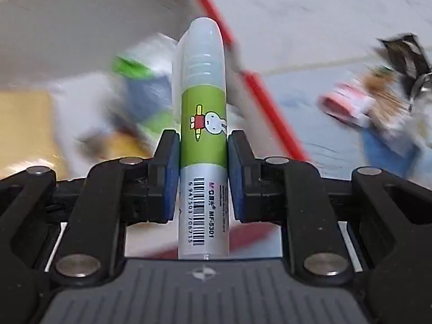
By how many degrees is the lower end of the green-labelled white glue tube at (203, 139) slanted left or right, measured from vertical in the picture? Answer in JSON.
{"direction": "left", "degrees": 1}
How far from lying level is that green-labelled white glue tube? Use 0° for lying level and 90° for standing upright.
1 degree.
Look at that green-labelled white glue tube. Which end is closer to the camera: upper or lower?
Lower.
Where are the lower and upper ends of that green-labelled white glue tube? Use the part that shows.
(201, 259) and (205, 17)
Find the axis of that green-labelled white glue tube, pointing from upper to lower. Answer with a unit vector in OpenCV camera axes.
[0.00, 0.88, -0.48]
